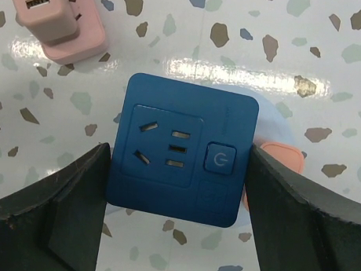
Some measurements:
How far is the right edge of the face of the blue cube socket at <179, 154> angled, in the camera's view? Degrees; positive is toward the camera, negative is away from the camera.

-1

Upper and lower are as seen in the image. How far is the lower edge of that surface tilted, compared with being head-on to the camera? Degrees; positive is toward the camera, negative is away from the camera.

-7

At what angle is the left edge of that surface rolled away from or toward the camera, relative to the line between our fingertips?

Toward the camera by 1°

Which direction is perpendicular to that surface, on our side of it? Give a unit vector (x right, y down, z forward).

x=0.02, y=0.05, z=-1.00

